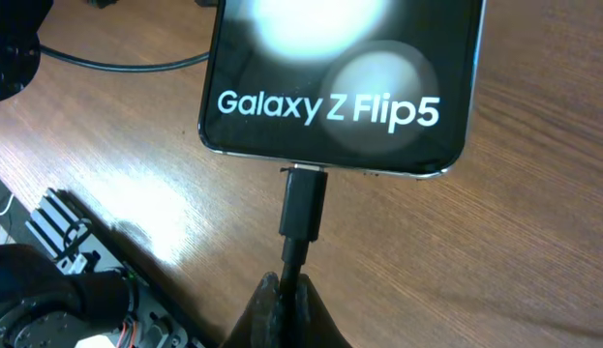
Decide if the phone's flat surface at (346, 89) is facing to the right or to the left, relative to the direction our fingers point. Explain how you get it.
Normal (right, down, forward): [-0.23, -0.05, -0.97]
Fingers: [-0.02, -0.42, 0.91]
Result: to the left
